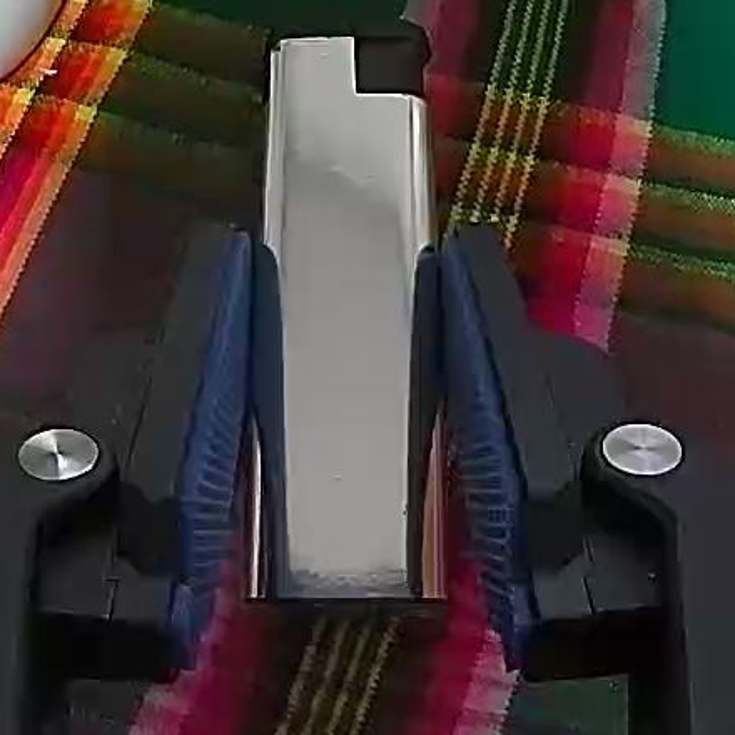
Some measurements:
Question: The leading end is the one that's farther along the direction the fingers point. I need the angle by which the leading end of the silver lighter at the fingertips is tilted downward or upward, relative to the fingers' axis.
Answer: 40° upward

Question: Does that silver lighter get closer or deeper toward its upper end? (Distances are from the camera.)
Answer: Deeper

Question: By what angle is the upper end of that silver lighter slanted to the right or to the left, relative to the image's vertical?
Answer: 0°

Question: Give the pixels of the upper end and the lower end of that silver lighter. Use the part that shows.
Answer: (345, 25) and (343, 604)

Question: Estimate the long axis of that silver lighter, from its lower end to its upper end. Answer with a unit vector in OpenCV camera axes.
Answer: (-0.01, -0.97, 0.25)

